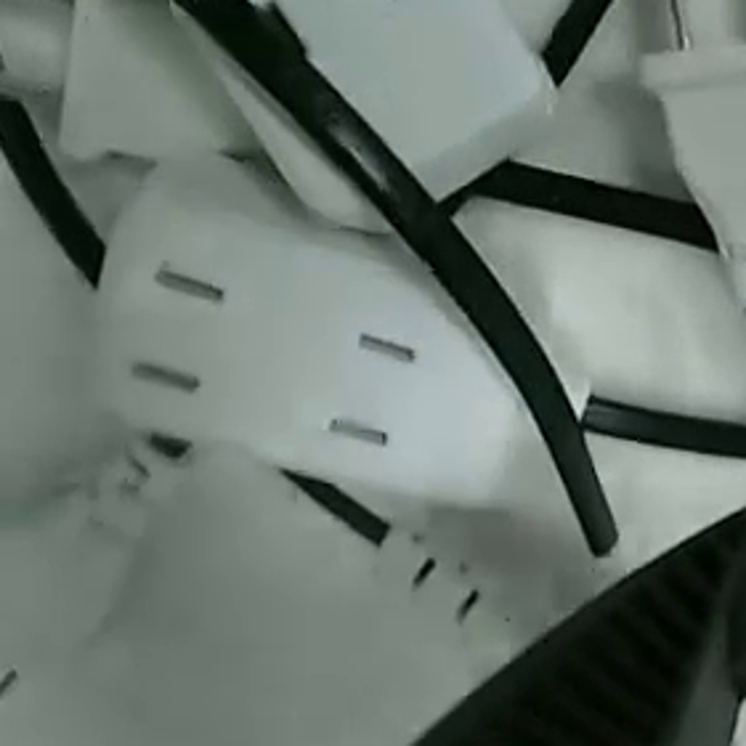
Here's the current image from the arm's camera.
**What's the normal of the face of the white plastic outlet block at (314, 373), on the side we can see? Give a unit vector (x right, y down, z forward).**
(-0.22, 0.38, -0.90)

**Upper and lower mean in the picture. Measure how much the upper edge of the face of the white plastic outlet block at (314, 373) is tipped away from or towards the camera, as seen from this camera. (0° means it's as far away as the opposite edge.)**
Towards by 23°.

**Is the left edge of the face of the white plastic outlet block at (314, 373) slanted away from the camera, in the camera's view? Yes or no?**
Yes.

